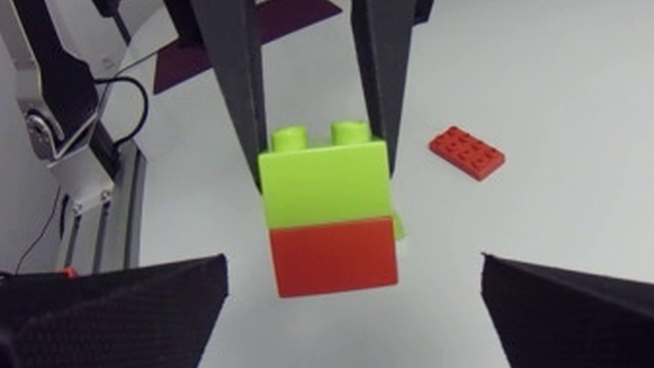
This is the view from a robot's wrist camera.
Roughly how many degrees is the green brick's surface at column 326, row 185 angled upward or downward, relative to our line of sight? 5 degrees downward
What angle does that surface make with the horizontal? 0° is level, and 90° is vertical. 54 degrees
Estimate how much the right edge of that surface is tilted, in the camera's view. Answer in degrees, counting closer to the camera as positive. 1
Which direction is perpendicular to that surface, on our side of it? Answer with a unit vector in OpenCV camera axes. (-0.01, 0.08, -1.00)
